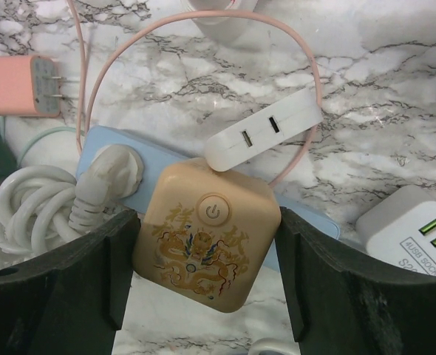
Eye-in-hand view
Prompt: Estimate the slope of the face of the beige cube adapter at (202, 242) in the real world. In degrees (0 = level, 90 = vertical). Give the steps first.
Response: Normal (right, down, forward): x=-0.07, y=0.14, z=-0.99
Up: x=-0.19, y=0.17, z=-0.97
Result: 8 deg

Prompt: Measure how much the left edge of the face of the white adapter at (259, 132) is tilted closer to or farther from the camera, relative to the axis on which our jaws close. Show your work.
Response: Normal (right, down, forward): x=-0.22, y=0.17, z=-0.96
Line between the fingertips: x=1.00, y=-0.01, z=-0.01
Result: farther from the camera by 13 deg

